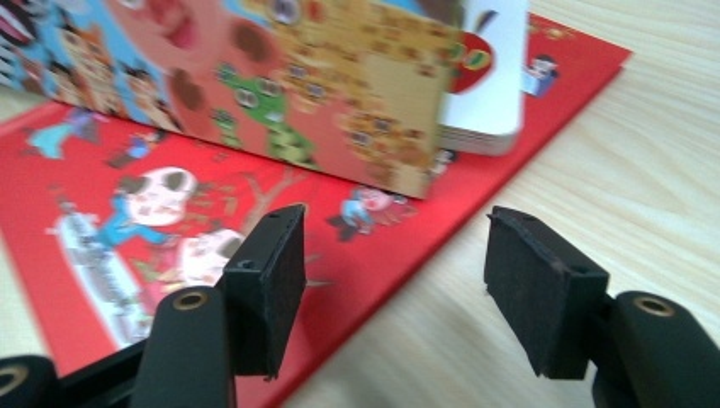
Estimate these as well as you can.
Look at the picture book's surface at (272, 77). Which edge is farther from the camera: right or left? Left
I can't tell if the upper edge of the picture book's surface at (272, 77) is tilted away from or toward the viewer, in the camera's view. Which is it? Toward
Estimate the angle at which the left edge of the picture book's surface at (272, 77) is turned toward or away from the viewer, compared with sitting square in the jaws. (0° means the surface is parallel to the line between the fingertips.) Away by 21°
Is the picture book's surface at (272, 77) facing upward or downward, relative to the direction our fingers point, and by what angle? Down by 22°
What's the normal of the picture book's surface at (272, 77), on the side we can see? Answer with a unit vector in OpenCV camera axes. [-0.35, 0.60, -0.72]
